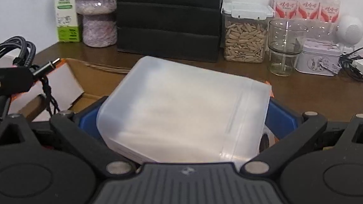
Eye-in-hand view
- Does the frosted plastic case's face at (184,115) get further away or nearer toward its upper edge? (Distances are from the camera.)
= Further away
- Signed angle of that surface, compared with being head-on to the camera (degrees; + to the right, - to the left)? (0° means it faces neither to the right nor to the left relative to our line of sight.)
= -2
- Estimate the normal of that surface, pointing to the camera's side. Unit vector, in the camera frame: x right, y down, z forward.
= x=-0.03, y=-0.63, z=-0.78
